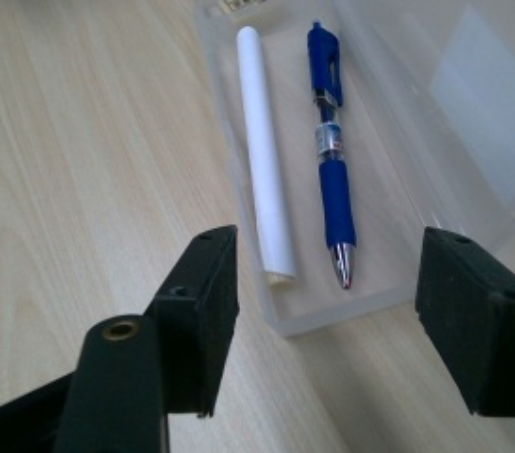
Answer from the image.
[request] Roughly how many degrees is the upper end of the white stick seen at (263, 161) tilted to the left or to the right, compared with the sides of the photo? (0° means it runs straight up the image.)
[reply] 7 deg left.
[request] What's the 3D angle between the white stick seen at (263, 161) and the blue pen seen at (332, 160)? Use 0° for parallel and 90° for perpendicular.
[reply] 7 deg.
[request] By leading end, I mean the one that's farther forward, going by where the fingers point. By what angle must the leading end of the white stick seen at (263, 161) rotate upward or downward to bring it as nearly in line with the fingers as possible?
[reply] Turn it 44 deg down.
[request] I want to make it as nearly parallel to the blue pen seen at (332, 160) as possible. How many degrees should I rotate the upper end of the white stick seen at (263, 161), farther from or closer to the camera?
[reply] Turn it 2 deg closer to the camera.
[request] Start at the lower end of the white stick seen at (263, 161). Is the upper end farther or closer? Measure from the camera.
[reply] Farther.
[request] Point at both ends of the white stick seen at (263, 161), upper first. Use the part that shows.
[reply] (246, 27) and (279, 282)
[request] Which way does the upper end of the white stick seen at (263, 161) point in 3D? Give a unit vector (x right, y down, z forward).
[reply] (-0.09, -0.87, 0.49)
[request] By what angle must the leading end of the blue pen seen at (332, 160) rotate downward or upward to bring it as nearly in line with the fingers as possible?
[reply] Turn it 46 deg down.
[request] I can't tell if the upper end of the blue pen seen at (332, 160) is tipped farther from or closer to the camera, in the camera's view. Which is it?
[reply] Farther.
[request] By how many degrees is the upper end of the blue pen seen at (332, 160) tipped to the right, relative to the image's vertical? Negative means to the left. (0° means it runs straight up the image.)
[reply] -5
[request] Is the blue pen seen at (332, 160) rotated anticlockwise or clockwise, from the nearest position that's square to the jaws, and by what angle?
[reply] 2 deg anticlockwise.
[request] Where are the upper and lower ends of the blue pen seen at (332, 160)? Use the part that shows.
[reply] (320, 21) and (343, 288)
